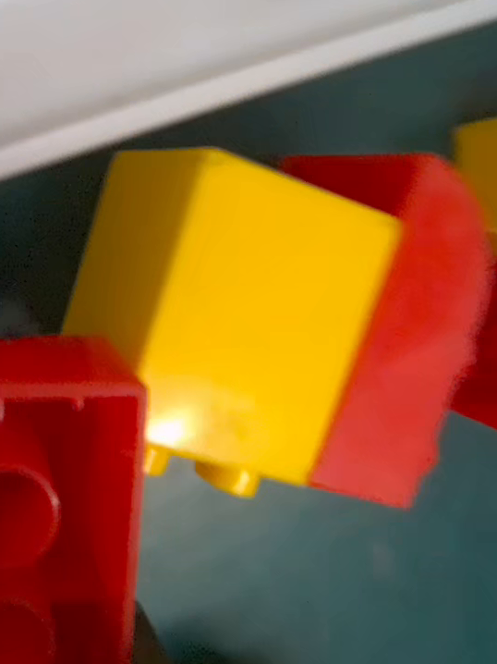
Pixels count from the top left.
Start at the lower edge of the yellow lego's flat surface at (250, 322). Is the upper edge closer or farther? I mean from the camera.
closer

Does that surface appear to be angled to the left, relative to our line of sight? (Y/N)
N

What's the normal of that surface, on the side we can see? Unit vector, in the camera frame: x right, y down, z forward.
x=0.52, y=0.28, z=-0.81

